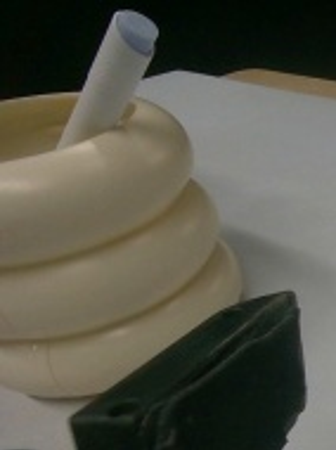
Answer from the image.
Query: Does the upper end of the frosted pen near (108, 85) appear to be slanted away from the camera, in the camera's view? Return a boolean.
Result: False
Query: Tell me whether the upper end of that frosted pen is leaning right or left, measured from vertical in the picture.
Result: Right.
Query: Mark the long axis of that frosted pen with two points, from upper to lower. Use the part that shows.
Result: (144, 17) and (72, 153)
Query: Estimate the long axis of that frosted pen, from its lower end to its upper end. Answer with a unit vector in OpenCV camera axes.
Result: [0.38, -0.59, -0.72]
